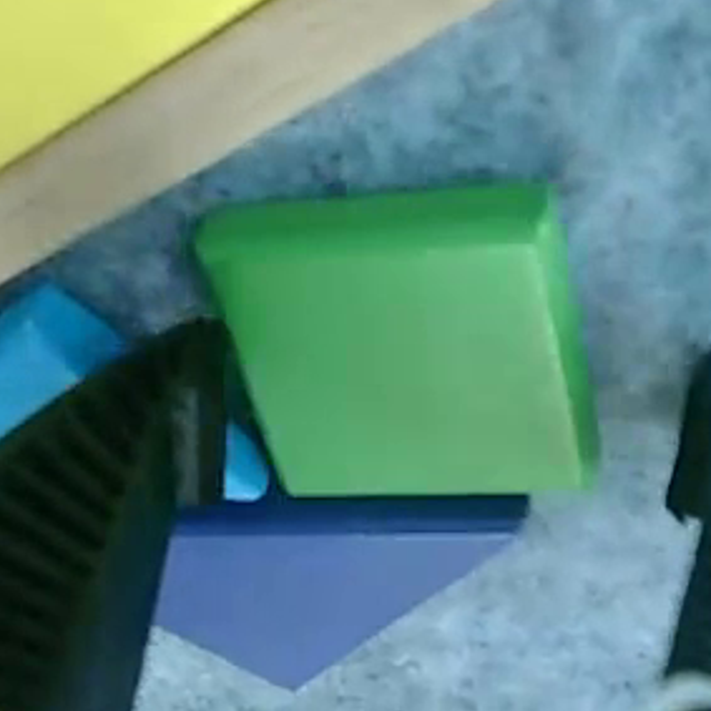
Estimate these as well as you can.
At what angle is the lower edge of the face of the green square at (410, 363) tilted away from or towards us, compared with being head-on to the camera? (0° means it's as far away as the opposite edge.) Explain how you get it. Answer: Normal (right, down, forward): [-0.12, 0.66, -0.74]
Result: Away by 42°.
